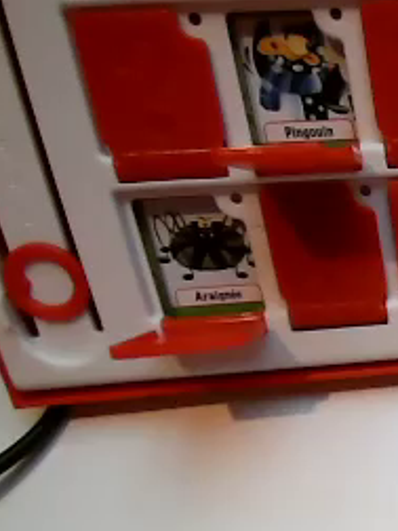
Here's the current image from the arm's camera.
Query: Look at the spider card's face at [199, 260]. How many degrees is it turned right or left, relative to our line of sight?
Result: left by 19 degrees
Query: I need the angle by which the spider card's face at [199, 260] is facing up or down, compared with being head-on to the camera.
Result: down by 14 degrees
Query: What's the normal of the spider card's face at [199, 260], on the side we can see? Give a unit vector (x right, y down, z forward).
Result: x=-0.32, y=0.24, z=-0.92
